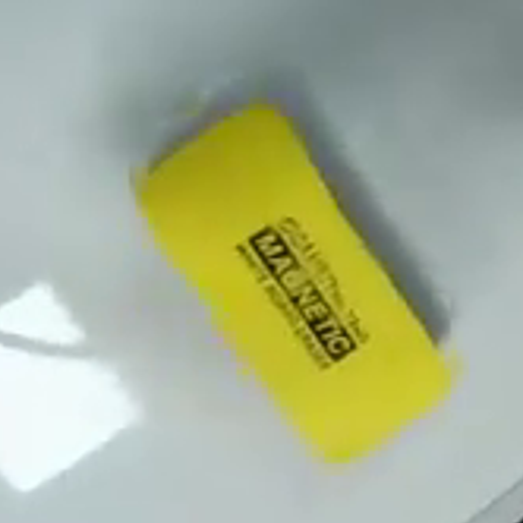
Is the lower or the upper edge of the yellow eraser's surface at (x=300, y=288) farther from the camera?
Lower
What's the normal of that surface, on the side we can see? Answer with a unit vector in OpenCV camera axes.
[0.08, 0.16, -0.98]
